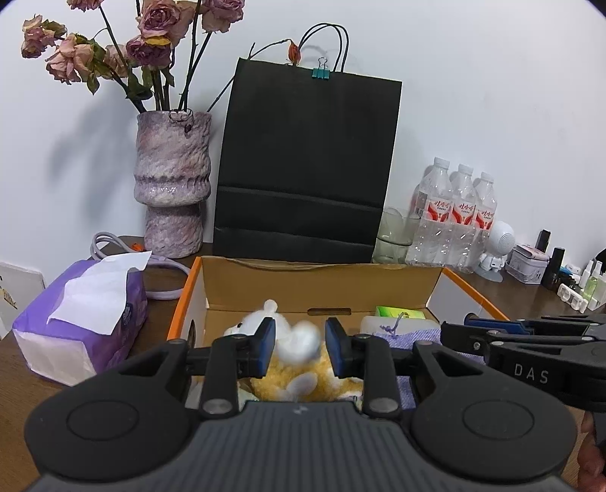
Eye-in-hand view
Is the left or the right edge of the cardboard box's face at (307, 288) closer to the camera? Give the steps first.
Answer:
Normal (right, down, forward): x=0.17, y=0.38, z=-0.91
Result: Left.
